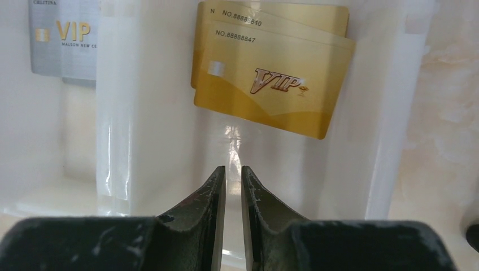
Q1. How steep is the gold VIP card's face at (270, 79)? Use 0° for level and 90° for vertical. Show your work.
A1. Normal (right, down, forward): x=-0.16, y=0.15, z=-0.98
Up: x=-0.18, y=0.14, z=-0.97
Result: 2°

